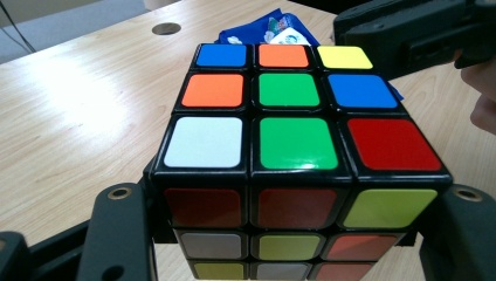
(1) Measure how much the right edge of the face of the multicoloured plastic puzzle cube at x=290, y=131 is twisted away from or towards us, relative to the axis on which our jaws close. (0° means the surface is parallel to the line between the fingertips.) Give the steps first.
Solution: Normal (right, down, forward): [-0.01, -0.66, -0.75]
Line between the fingertips: [1.00, 0.00, 0.00]
Result: 0 deg.
